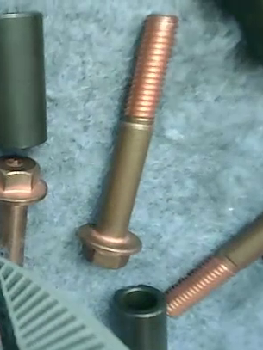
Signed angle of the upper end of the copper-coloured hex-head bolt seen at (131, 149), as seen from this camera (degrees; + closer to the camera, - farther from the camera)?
7

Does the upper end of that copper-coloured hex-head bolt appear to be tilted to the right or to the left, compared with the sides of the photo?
right

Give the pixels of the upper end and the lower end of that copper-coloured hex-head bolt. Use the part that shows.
(164, 15) and (102, 266)

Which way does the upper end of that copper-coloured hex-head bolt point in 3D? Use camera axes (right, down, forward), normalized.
x=0.22, y=-0.96, z=-0.17

